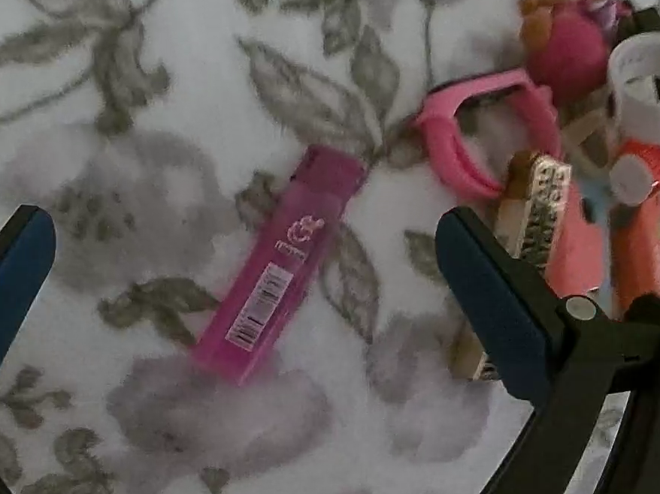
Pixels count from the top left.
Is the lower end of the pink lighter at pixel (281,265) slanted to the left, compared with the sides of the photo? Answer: yes
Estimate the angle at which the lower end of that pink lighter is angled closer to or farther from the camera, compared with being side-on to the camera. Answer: closer to the camera by 9°
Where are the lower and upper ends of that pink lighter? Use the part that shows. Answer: (216,373) and (342,151)
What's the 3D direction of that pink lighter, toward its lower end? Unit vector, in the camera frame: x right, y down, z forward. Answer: [-0.43, 0.87, -0.22]
